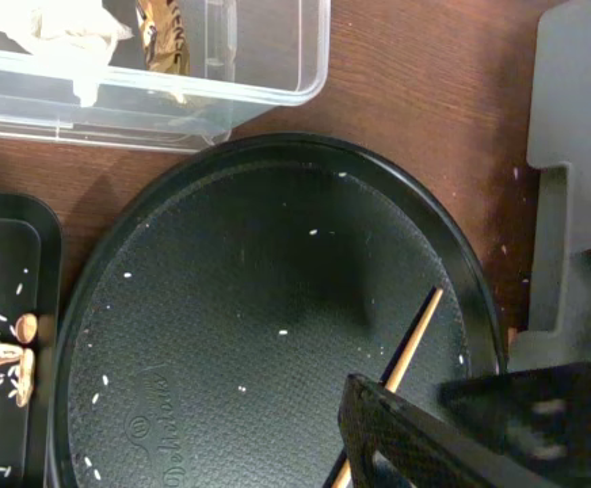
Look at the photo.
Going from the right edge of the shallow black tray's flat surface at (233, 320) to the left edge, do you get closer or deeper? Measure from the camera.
Closer

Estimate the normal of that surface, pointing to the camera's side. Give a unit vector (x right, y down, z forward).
[0.56, -0.06, -0.83]

